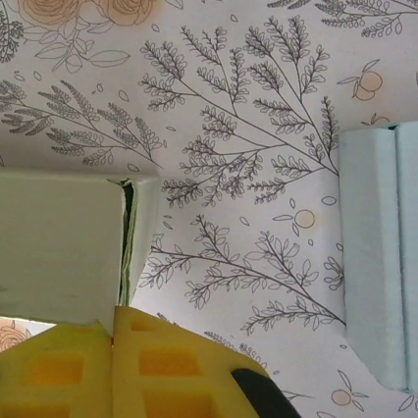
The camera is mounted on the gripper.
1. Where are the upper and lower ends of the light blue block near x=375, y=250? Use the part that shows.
x=371, y=126 and x=379, y=386
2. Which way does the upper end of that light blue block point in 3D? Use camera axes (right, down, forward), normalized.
[-0.05, -0.99, -0.15]
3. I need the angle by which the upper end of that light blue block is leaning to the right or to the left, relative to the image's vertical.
2° left
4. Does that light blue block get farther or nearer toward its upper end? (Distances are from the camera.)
nearer
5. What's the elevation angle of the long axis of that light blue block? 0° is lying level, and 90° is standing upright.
1°
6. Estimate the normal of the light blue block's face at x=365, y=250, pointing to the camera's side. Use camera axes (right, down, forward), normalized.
[-1.00, 0.06, -0.03]
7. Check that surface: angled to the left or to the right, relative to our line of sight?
left
